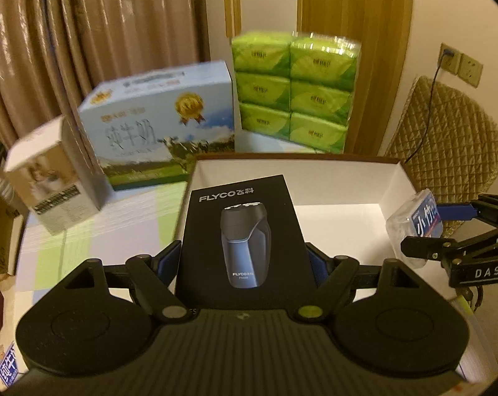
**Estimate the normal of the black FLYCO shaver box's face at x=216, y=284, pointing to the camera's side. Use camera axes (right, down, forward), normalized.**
(-0.14, -0.71, -0.69)

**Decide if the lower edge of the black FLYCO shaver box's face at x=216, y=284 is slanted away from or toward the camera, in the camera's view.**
Toward the camera.

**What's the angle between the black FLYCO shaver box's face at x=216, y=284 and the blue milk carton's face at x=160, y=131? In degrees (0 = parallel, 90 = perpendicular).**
85°.

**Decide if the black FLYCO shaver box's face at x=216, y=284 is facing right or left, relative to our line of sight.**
Left.

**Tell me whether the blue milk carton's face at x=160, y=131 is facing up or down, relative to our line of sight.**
Down.

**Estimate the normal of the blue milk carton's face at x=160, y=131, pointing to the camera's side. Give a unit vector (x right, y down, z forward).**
(0.18, 0.72, -0.67)

